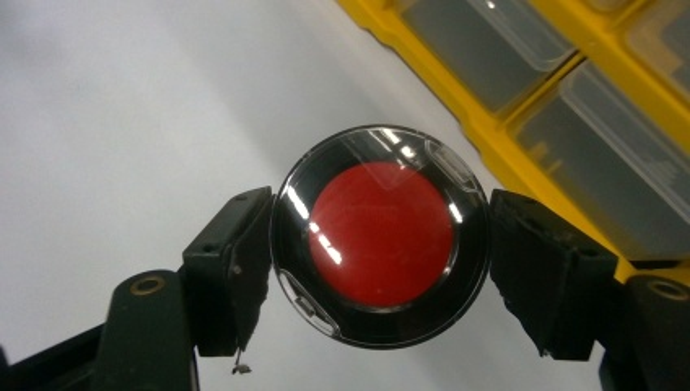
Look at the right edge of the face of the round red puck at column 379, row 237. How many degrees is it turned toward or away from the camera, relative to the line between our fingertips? Toward the camera by 3 deg.
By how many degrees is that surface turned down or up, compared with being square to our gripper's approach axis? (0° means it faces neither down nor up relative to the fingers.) Up by 21 deg.
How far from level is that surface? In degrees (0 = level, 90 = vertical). 13 deg.
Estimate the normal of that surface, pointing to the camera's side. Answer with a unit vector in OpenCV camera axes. [-0.04, -0.04, -1.00]
